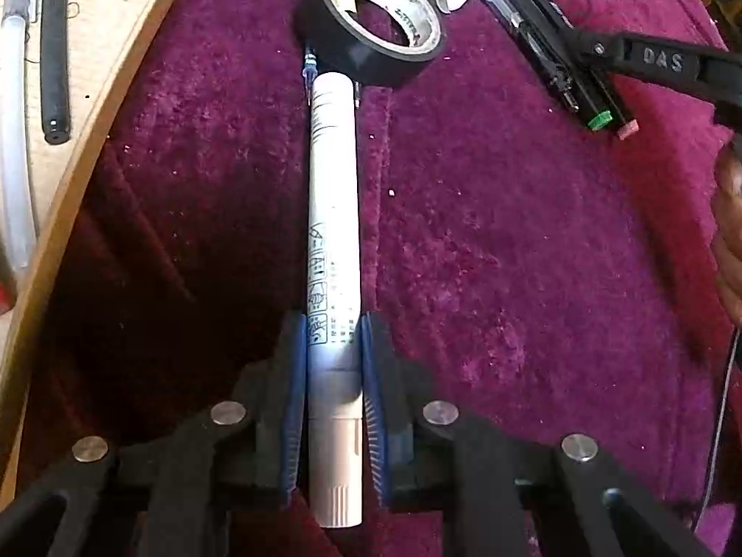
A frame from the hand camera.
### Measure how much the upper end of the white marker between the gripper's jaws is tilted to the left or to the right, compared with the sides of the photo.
0 degrees

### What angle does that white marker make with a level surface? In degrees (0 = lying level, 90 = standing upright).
0 degrees

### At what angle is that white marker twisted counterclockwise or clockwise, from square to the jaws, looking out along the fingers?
0 degrees

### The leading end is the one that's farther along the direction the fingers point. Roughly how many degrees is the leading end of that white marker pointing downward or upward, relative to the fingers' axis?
up by 50 degrees

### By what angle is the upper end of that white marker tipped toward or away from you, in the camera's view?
away by 16 degrees

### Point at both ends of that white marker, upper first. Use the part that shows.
(x=334, y=72) and (x=335, y=528)

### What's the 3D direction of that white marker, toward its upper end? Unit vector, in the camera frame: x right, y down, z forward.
[-0.03, -0.96, 0.26]

